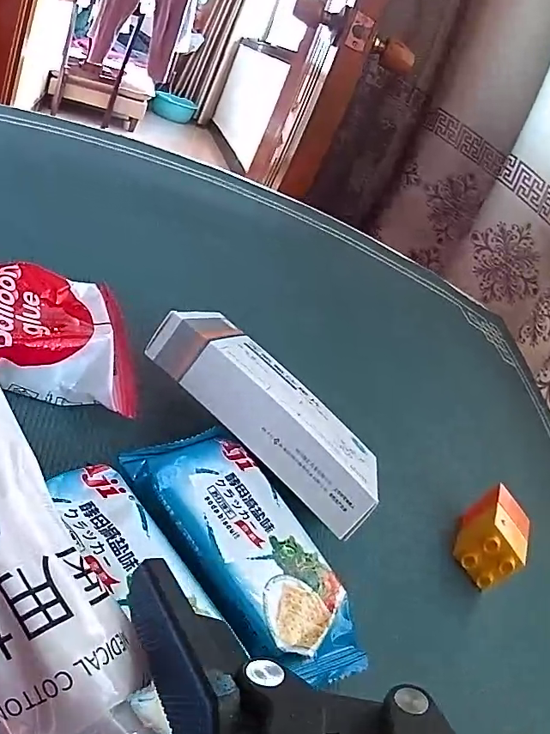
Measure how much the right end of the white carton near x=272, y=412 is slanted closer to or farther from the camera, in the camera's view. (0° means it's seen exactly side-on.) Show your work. Ends: right x=371, y=515; left x=166, y=315
Axis, left to right (right, down, forward): [0.75, 0.66, -0.05]
Result: 0 degrees
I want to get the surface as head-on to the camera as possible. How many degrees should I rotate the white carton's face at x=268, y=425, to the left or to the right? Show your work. Normal (right, down, forward): [-0.09, 0.01, -1.00]
Result: Turn it right by 6 degrees
